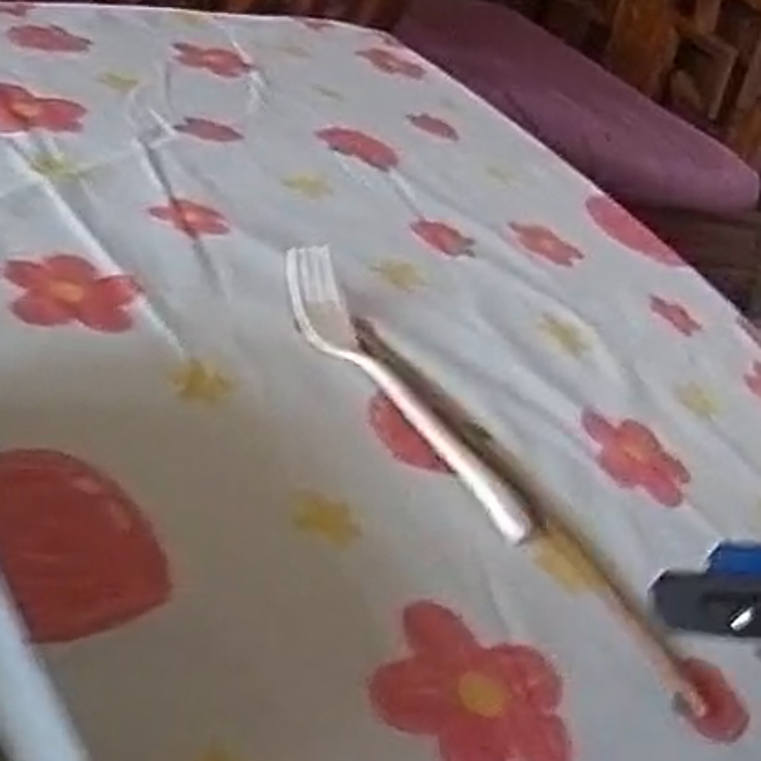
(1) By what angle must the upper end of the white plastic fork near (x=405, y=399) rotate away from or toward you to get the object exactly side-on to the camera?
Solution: Turn it 36 degrees toward me
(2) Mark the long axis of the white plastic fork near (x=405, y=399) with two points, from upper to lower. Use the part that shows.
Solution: (x=272, y=267) and (x=531, y=537)
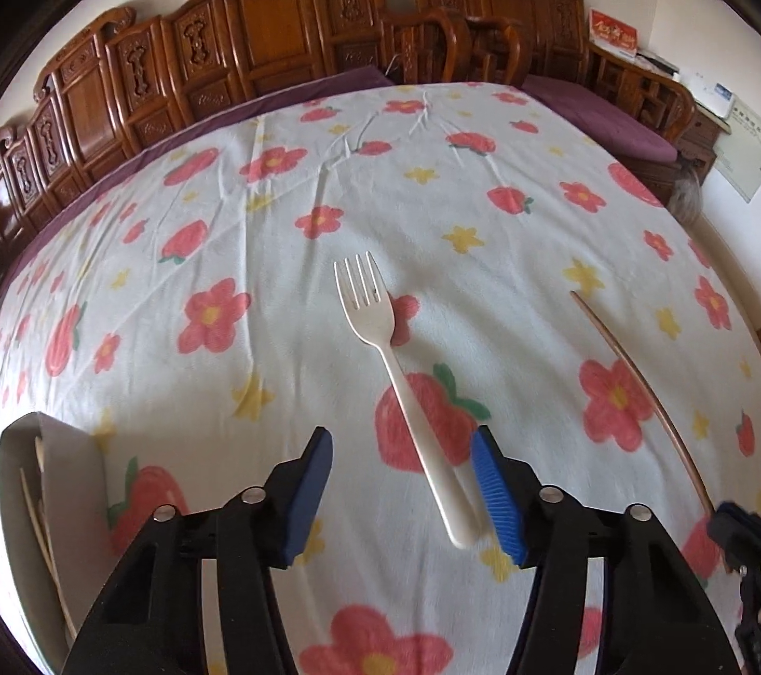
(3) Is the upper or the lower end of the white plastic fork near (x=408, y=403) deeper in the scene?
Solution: Upper
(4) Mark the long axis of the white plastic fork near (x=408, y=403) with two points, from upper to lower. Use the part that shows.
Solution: (x=346, y=257) and (x=472, y=546)
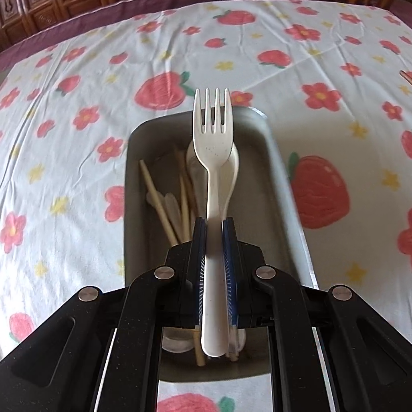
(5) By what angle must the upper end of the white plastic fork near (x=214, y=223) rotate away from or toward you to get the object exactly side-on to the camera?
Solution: Turn it 19 degrees toward me
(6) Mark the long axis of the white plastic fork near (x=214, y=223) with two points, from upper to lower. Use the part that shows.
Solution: (x=213, y=88) and (x=215, y=356)
